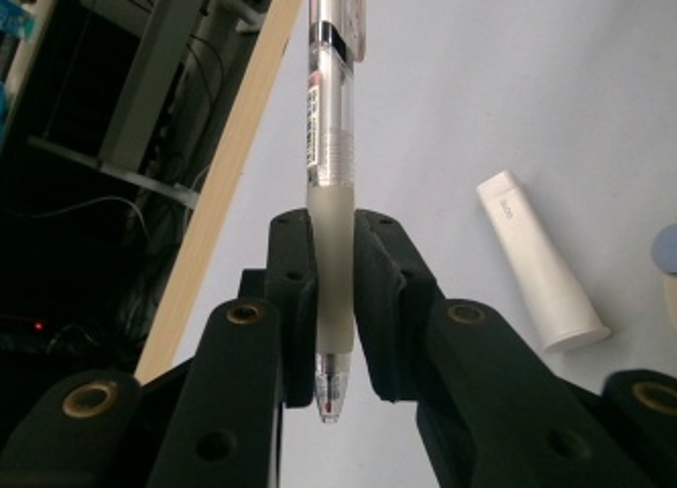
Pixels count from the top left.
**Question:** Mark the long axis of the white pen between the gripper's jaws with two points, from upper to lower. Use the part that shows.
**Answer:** <329, 0> and <335, 422>

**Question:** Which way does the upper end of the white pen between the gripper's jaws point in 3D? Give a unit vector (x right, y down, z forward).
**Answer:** x=-0.01, y=-1.00, z=0.04

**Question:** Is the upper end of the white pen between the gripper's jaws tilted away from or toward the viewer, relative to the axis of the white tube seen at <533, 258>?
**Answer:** Toward.

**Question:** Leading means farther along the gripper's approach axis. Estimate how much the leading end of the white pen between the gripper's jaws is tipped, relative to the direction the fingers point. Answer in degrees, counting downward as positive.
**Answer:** -70

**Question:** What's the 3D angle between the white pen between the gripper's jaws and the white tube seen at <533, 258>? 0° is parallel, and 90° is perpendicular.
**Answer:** 31°.

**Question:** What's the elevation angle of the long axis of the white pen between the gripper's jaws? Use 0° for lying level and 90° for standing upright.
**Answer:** 13°.

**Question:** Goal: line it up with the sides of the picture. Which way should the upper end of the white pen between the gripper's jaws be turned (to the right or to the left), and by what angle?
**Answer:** Turn it 1° right.

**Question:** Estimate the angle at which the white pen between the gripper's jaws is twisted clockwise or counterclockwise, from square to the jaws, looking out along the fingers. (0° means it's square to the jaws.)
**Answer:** 1° CCW.

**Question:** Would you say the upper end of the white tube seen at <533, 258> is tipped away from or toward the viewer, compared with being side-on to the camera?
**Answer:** Away.

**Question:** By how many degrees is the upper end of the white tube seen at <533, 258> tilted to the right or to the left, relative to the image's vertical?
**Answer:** 28° left.

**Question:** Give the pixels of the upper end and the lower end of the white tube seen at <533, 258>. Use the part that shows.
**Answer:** <491, 177> and <579, 345>

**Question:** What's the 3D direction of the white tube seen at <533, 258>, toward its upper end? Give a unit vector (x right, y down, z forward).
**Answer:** x=-0.23, y=-0.84, z=0.50

